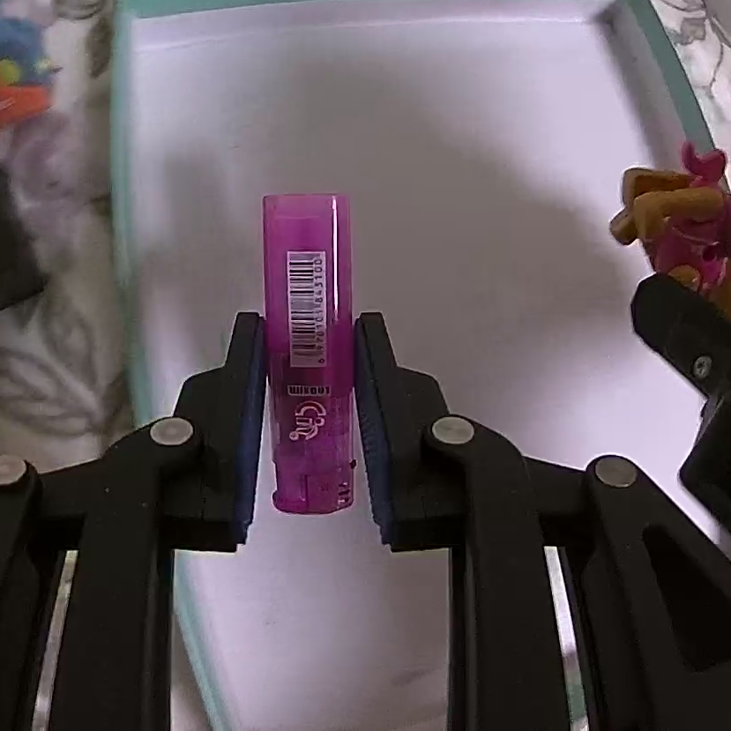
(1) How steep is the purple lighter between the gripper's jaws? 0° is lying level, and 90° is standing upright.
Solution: 18 degrees
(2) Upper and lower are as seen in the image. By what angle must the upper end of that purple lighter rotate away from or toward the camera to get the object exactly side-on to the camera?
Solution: turn it away from the camera by 18 degrees
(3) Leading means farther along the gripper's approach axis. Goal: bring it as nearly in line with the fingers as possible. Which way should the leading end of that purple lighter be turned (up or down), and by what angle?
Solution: turn it down by 73 degrees
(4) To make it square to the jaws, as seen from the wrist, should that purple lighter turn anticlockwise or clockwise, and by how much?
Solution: turn it clockwise by 1 degree
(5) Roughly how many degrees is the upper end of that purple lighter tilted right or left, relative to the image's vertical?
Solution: left by 1 degree
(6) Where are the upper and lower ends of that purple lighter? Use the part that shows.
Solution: (307, 194) and (312, 513)
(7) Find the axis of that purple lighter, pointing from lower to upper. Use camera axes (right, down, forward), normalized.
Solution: (0.00, -0.95, -0.30)
